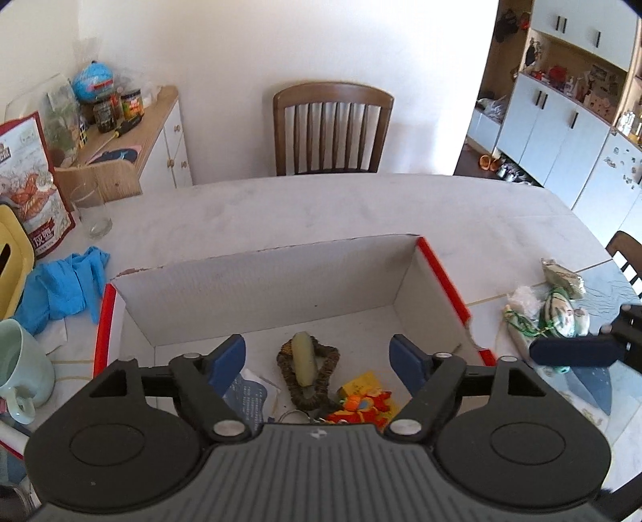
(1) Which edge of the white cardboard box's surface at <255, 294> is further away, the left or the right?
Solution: right
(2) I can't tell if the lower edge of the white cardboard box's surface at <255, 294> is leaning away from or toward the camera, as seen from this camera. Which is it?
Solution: away
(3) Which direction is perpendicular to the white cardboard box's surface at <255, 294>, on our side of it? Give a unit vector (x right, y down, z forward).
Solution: x=0.27, y=0.68, z=-0.68
